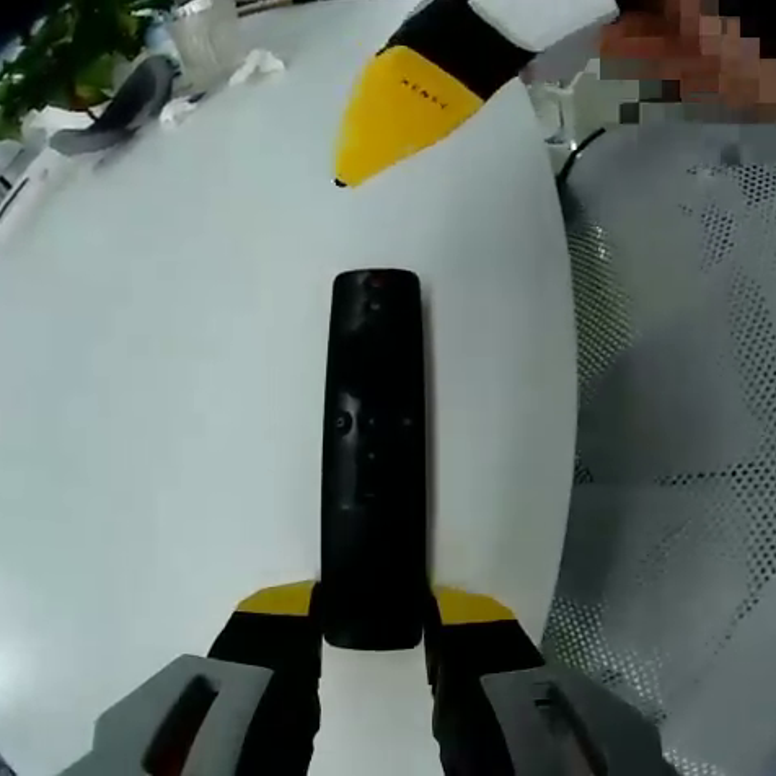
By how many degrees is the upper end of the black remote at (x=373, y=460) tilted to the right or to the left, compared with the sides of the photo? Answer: Left by 1 degree
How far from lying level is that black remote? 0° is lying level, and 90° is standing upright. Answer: 2 degrees
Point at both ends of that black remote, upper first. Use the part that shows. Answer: (x=371, y=269) and (x=376, y=649)
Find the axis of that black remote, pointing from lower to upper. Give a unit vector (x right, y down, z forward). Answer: x=-0.02, y=-0.97, z=0.25
